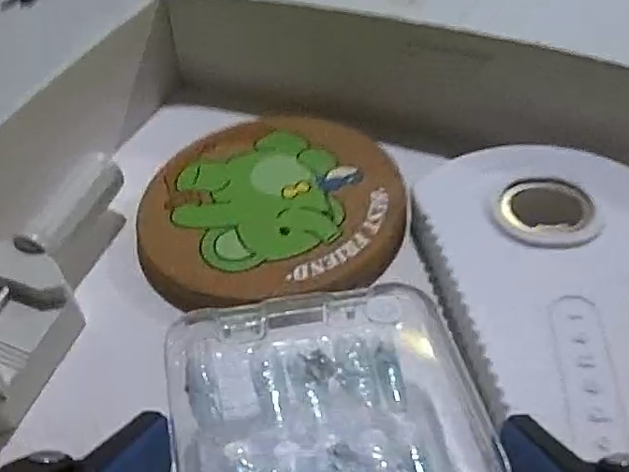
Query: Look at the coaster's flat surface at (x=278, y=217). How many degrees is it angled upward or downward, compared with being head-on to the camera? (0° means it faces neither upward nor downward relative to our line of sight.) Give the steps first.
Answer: Normal (right, down, forward): [-0.09, -0.70, -0.71]
Result: 46° up
